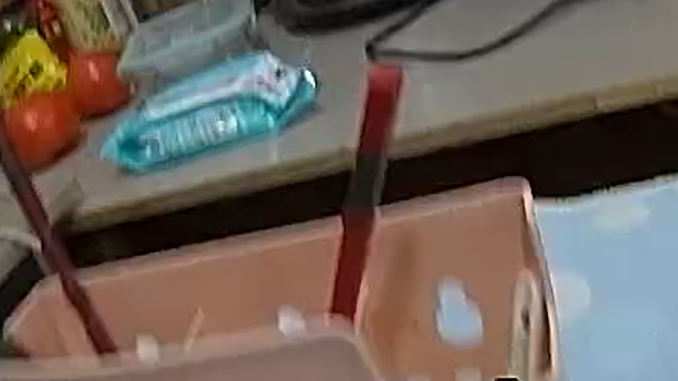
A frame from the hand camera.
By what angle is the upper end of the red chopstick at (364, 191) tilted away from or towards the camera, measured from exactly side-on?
Towards the camera by 36 deg.

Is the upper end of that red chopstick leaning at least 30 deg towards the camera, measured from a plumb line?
No.

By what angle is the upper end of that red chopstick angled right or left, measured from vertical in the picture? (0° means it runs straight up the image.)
Right by 11 deg.

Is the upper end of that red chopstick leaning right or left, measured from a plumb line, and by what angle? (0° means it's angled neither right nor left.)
Right by 25 deg.

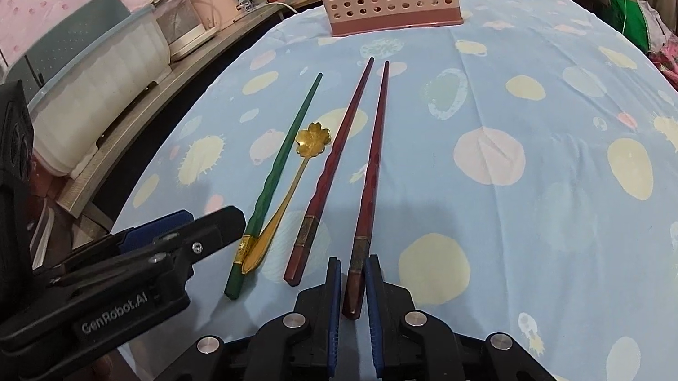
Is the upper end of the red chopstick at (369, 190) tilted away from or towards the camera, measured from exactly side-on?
Away from the camera.

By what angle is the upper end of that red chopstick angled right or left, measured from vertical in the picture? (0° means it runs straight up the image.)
Right by 8 deg.

